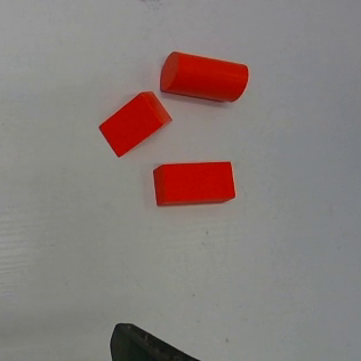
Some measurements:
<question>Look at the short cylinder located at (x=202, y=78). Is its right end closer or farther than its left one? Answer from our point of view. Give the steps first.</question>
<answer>Ends: right (x=245, y=87); left (x=161, y=70)
Axis, left to right (right, down, forward): x=0.87, y=0.19, z=0.46
Result: Farther.</answer>
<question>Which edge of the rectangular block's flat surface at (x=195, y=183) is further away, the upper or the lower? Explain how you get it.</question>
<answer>Normal (right, down, forward): x=0.47, y=-0.23, z=-0.85
Result: Upper.</answer>
